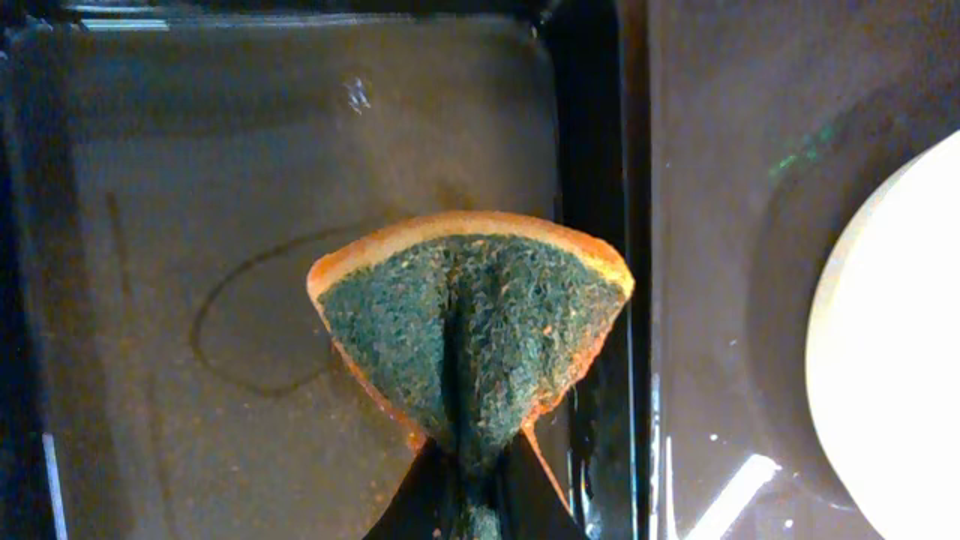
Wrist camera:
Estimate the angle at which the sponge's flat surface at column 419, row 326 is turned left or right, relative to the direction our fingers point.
1 degree right
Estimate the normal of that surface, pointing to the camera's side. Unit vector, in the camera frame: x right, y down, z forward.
[0.01, -0.05, -1.00]
